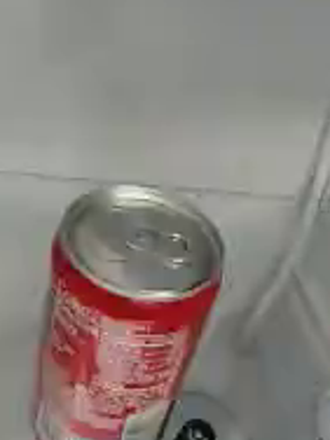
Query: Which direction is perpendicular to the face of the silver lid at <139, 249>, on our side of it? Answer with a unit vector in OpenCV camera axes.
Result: [0.18, -0.73, -0.66]
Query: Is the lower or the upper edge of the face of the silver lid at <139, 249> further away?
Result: the upper edge
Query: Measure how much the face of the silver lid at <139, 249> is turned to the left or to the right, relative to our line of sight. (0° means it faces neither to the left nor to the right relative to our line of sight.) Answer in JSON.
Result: {"direction": "right", "degrees": 12}
